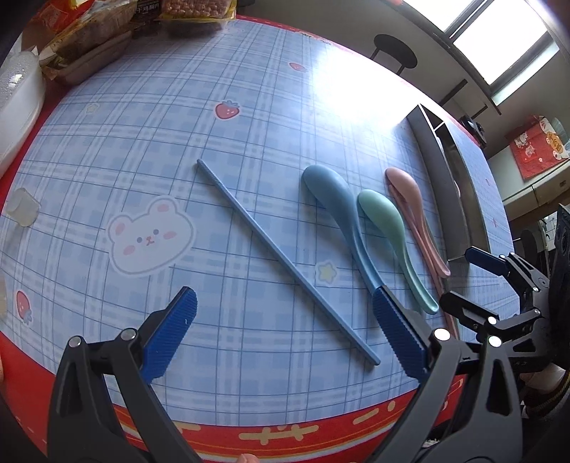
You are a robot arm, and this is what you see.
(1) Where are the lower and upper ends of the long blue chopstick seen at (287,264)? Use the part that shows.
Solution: (379,363) and (199,159)
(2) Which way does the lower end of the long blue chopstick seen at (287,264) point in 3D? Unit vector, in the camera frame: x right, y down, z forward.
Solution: (0.66, 0.75, -0.03)
